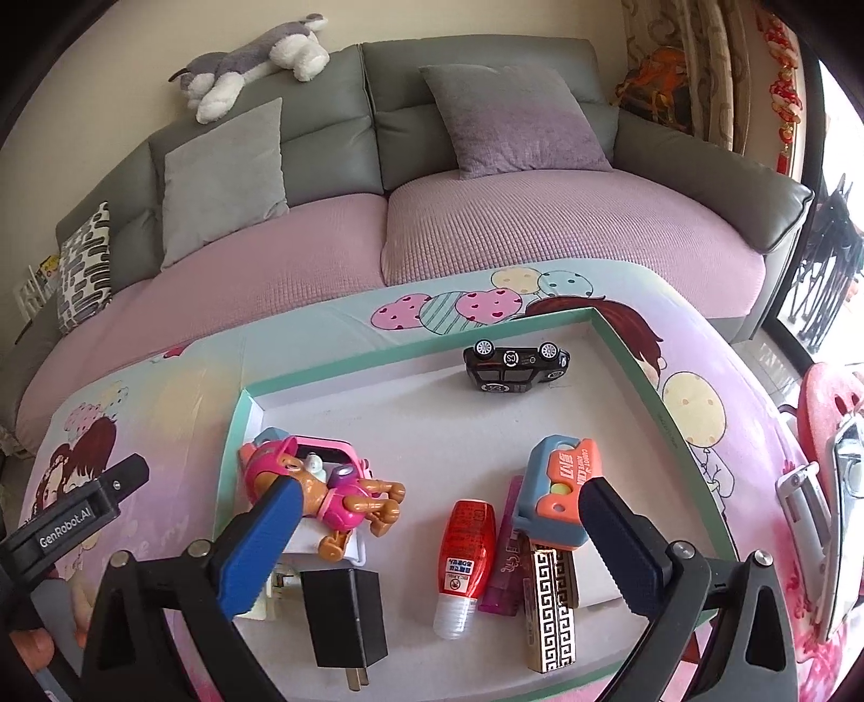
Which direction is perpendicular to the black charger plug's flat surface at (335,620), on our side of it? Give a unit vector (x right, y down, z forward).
(-0.13, -0.60, -0.79)
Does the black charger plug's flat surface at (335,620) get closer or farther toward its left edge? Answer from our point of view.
farther
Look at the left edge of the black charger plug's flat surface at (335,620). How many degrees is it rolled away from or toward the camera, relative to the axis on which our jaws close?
away from the camera by 7 degrees
